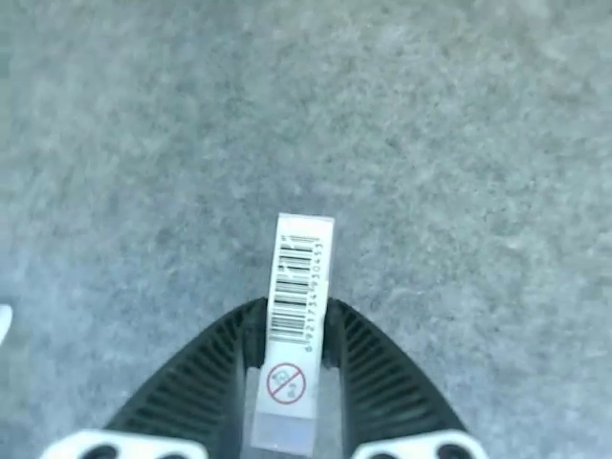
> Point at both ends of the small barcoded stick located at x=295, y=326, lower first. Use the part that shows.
x=283, y=453 and x=305, y=215
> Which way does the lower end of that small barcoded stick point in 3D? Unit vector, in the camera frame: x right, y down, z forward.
[-0.09, 0.99, -0.10]
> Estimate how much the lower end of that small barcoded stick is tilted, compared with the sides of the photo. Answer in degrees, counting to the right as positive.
-5
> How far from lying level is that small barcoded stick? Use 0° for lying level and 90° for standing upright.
2 degrees
